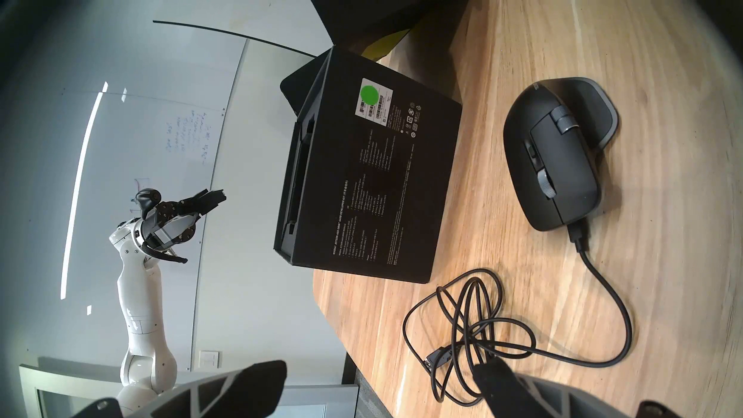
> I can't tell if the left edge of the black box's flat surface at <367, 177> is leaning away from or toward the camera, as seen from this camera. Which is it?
toward
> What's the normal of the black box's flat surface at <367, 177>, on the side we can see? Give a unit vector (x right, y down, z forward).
[0.40, -0.07, -0.92]
